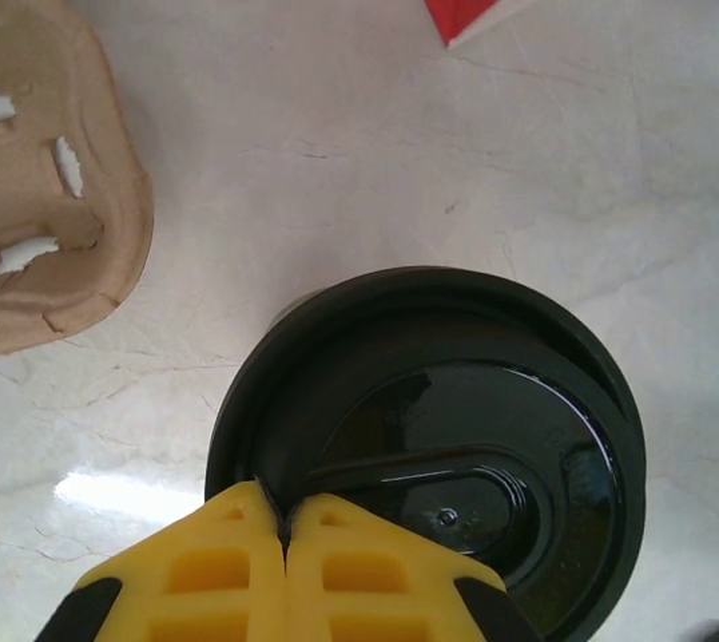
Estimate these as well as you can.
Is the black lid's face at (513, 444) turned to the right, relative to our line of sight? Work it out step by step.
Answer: Normal (right, down, forward): [0.20, 0.26, -0.94]
Result: yes
